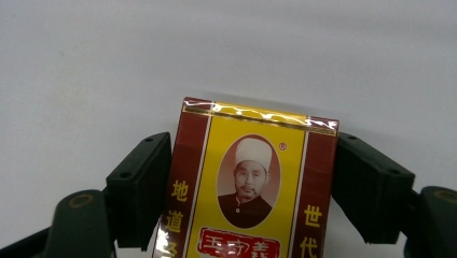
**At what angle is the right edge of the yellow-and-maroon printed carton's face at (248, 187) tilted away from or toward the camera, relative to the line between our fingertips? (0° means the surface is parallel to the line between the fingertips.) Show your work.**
Normal (right, down, forward): x=-0.08, y=-0.08, z=-0.99
Line between the fingertips: x=1.00, y=0.01, z=0.01
Result: 5° toward.

